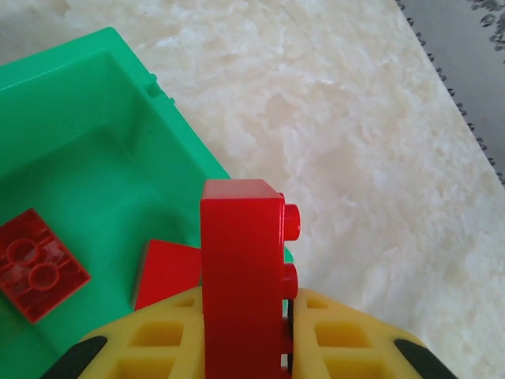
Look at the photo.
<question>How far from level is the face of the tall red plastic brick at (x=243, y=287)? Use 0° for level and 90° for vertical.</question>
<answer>31 degrees</answer>
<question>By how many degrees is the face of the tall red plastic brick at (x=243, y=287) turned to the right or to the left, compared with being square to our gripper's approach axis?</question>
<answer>5 degrees to the right</answer>
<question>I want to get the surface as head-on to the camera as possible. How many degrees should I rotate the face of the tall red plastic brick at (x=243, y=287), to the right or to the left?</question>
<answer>Turn it 4 degrees to the left</answer>
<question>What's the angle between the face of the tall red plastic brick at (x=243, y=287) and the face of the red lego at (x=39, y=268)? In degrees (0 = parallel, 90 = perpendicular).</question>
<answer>30 degrees</answer>
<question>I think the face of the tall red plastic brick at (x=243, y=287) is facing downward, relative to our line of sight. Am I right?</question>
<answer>Yes</answer>
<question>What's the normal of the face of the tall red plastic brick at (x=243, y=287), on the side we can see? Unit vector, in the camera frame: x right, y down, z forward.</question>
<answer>x=0.09, y=0.18, z=-0.98</answer>
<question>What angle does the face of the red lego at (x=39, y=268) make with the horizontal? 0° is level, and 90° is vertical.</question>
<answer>2 degrees</answer>
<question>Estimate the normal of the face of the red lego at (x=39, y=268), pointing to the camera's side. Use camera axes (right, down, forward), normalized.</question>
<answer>x=0.43, y=-0.19, z=-0.88</answer>
